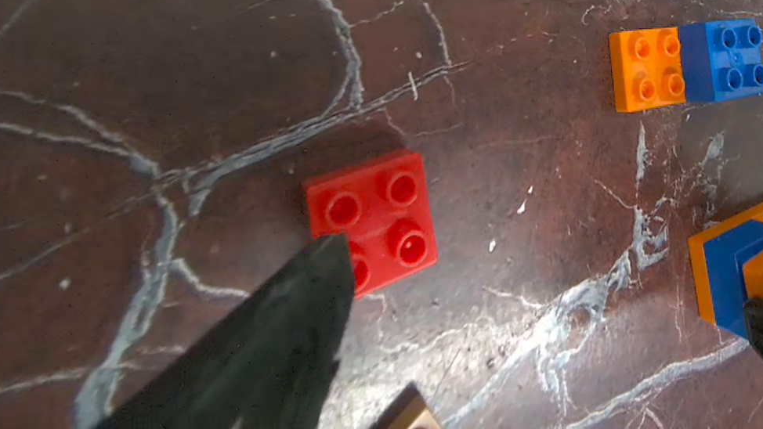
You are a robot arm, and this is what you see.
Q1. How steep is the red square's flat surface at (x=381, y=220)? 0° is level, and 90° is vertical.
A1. 1 deg

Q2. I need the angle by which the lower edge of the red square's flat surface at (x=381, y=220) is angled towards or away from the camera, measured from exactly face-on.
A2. 9 deg away from the camera

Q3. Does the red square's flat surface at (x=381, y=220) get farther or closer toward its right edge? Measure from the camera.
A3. farther

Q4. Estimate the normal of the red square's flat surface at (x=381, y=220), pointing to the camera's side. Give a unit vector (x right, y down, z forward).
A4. [0.20, 0.14, -0.97]

